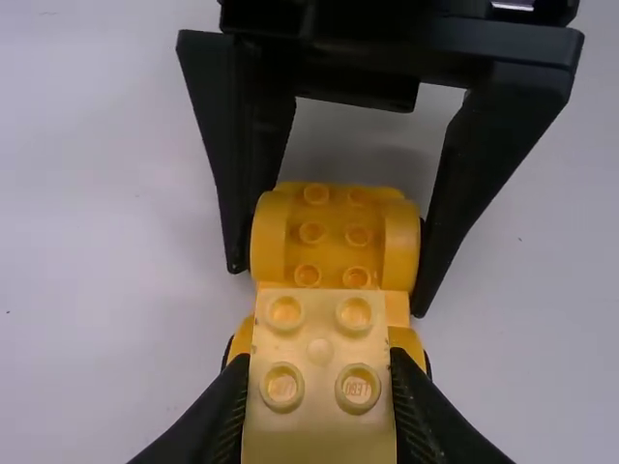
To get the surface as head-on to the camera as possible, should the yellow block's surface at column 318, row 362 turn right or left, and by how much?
0 deg
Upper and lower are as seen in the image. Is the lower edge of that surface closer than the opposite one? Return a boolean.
True
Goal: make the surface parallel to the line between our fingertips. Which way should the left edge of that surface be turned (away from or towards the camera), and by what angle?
0 deg
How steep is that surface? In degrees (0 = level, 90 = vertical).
4 deg
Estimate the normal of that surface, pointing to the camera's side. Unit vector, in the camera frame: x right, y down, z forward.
(-0.02, -0.53, -0.85)
